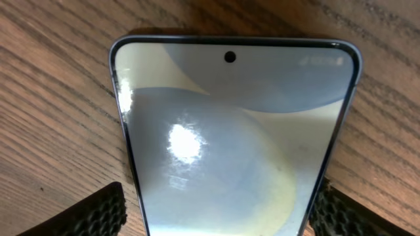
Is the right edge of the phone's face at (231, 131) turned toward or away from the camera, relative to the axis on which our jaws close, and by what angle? toward the camera by 3 degrees
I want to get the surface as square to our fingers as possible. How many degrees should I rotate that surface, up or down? turn it up by 1 degree
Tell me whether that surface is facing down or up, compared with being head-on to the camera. down
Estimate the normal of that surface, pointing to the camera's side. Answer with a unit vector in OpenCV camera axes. (-0.06, 0.45, -0.89)
